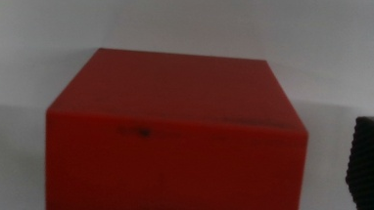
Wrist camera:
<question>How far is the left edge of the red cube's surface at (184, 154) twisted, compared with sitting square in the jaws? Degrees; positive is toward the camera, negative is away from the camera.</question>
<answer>-3</answer>
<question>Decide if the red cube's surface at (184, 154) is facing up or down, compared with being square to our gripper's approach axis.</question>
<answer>Up.</answer>
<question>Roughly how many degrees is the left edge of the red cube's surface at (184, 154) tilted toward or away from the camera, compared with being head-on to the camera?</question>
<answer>1 degree toward.</answer>
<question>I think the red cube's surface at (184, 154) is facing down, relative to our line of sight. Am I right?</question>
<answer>Yes.</answer>
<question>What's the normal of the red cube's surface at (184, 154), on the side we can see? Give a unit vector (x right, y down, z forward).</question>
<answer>x=0.02, y=0.35, z=-0.94</answer>
